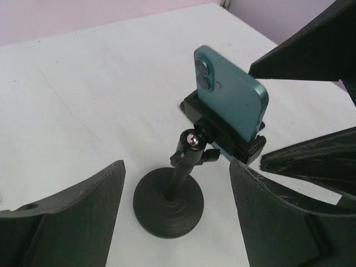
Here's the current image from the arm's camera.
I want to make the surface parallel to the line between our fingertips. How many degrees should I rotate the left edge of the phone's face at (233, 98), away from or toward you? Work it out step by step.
Normal (right, down, forward): (-0.77, 0.49, -0.41)
Line between the fingertips: (1.00, -0.01, -0.01)
Result: turn it toward me by 50°
